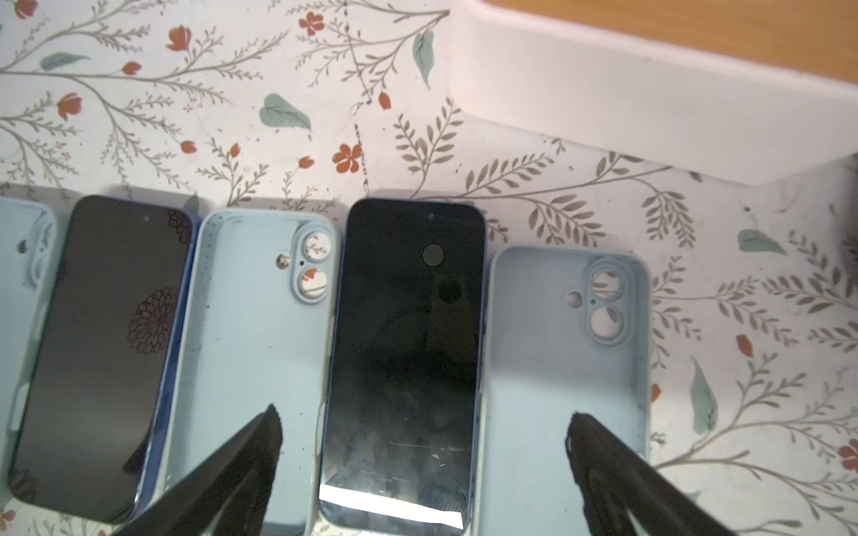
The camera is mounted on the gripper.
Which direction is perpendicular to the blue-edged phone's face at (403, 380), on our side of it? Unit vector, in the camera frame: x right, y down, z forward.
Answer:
[-0.05, -0.05, -1.00]
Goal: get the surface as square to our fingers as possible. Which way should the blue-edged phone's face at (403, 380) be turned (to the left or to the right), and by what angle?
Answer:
Turn it 3° right
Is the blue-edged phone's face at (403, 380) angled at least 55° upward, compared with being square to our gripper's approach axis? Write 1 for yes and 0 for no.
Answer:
0
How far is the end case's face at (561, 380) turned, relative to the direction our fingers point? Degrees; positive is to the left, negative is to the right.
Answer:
3
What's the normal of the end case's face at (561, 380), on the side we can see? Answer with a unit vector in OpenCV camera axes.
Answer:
[-0.04, -0.10, -0.99]
